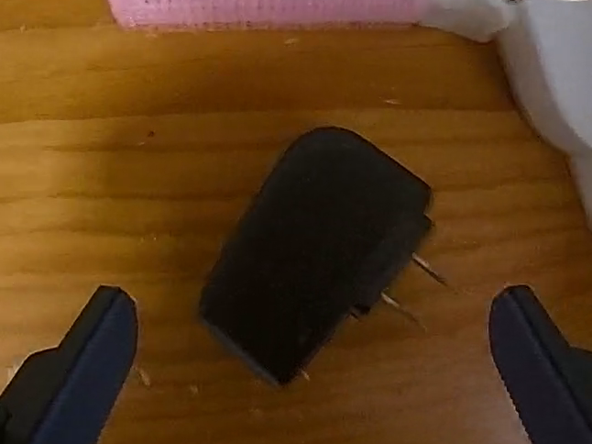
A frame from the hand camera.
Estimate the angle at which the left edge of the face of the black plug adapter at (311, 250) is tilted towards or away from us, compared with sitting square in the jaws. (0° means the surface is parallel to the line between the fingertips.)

4° towards us

